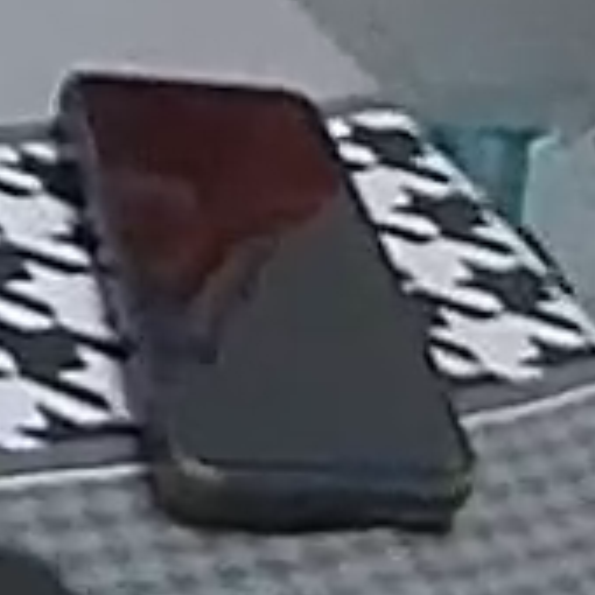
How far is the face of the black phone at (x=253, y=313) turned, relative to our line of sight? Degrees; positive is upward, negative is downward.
57

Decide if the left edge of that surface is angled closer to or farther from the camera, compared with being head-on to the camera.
closer

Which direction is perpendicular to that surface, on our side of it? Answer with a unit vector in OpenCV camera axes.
[0.29, -0.81, -0.52]

